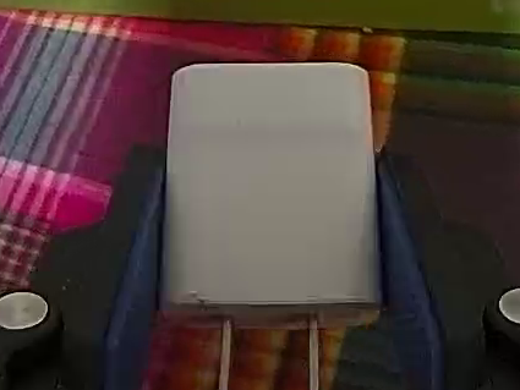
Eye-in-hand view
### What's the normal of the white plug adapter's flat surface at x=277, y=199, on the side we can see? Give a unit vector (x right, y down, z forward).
(-0.04, -0.32, -0.95)

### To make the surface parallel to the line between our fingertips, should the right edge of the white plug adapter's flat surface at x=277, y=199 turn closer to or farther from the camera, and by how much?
turn it 2° farther from the camera

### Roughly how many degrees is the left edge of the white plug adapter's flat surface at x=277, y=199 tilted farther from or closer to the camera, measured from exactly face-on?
1° farther from the camera

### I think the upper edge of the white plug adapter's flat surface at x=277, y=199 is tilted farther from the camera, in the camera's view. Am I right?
yes

